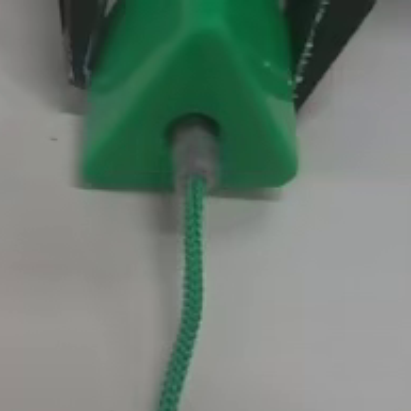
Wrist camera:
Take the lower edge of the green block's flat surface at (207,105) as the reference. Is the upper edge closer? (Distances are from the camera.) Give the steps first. Normal (right, down, forward): [0.00, 0.62, -0.79]
Result: Yes.
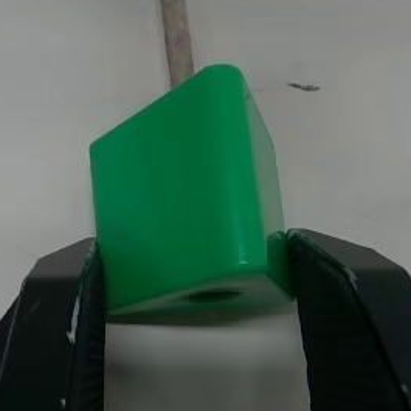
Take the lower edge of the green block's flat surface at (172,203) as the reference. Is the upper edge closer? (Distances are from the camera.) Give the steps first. Normal (right, down, forward): [-0.61, -0.22, -0.76]
Result: No.
